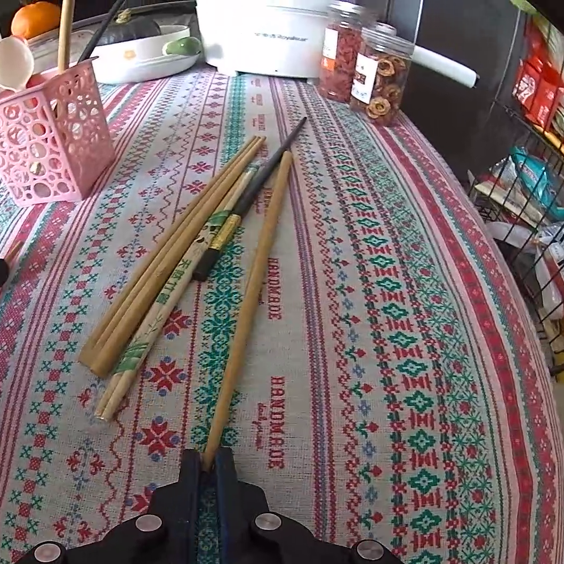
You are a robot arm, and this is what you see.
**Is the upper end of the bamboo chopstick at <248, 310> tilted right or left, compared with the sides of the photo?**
right

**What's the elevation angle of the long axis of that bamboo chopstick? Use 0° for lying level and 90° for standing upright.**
0°

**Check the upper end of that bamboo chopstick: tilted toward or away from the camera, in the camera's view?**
away from the camera

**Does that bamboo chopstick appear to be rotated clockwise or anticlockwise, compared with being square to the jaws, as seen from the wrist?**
clockwise

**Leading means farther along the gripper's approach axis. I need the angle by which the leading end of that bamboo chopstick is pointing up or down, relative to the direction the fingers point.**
up by 52°

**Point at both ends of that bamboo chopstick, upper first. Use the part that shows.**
<287, 151> and <204, 470>

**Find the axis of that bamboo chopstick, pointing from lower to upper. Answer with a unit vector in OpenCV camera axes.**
(0.15, -0.74, 0.66)

